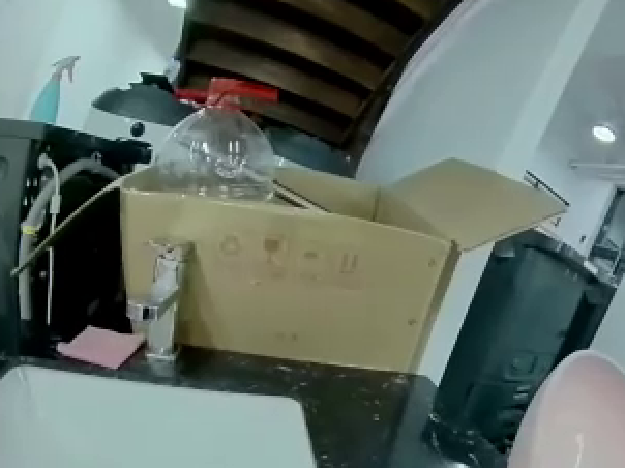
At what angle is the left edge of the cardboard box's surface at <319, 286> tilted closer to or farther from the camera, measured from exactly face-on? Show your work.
Normal (right, down, forward): [0.01, 0.23, -0.97]
Result: 3° closer to the camera
